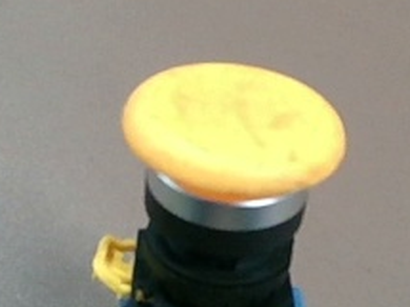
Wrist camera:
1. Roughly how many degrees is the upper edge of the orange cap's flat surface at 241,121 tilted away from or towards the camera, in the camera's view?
away by 53 degrees
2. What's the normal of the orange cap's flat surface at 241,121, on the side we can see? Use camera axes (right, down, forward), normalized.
[0.06, -0.76, -0.64]
